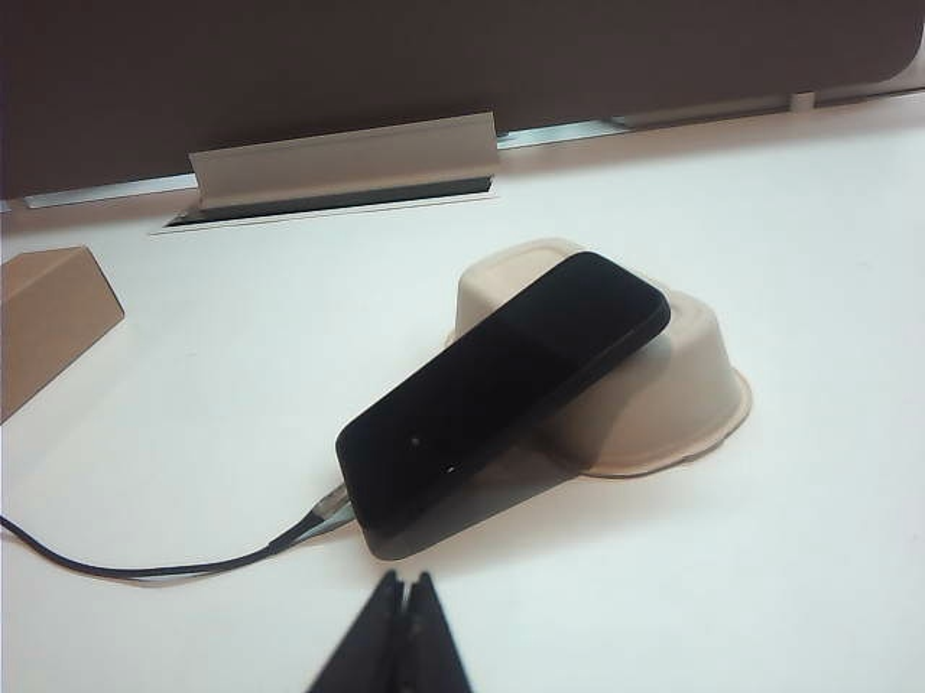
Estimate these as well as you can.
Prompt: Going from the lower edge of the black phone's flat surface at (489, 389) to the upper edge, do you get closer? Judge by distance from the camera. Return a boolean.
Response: false

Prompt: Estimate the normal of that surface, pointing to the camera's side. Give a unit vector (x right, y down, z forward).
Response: [-0.47, -0.63, -0.61]

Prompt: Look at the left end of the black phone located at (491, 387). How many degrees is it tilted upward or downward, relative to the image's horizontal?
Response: downward by 38°

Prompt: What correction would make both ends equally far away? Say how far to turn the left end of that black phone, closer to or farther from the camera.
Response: turn it farther from the camera by 1°

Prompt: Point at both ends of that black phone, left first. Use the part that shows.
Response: (339, 506) and (642, 270)

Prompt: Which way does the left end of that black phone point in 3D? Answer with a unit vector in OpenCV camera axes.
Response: [-0.79, 0.61, -0.02]

